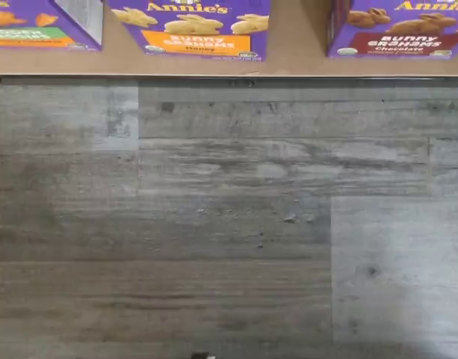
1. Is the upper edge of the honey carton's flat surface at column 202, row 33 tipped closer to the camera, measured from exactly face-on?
Yes.
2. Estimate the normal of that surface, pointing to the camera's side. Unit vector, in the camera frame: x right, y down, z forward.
(-0.05, 1.00, -0.02)
